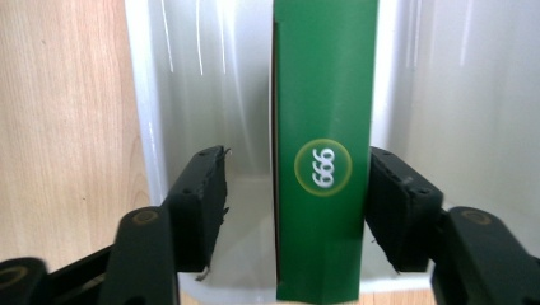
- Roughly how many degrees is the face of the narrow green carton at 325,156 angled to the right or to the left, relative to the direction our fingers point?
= To the left by 1 deg.
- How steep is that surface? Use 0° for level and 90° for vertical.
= 4 deg.
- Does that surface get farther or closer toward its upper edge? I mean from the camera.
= Closer.
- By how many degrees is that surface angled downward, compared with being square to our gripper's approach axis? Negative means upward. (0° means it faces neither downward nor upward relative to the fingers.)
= -7
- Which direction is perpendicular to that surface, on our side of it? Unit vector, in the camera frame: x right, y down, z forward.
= x=-0.01, y=0.20, z=-0.98
